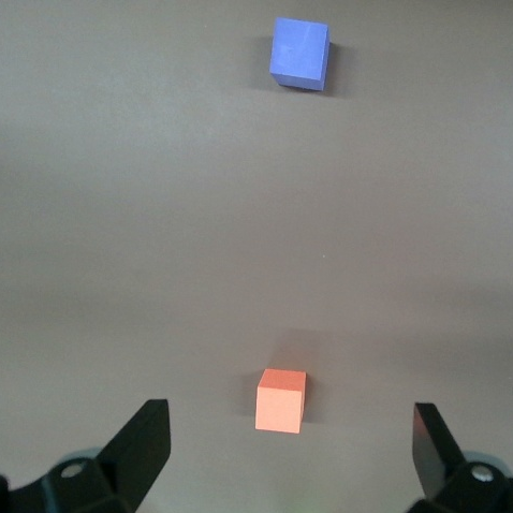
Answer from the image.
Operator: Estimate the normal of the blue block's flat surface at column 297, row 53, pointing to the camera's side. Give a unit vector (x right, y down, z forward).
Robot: x=-0.16, y=0.26, z=-0.95
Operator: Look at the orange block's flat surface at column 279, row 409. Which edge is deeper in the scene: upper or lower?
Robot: Lower
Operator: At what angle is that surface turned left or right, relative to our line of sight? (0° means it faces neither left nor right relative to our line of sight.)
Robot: 9° left
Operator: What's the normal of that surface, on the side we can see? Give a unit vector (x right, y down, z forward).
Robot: x=-0.19, y=0.17, z=-0.97
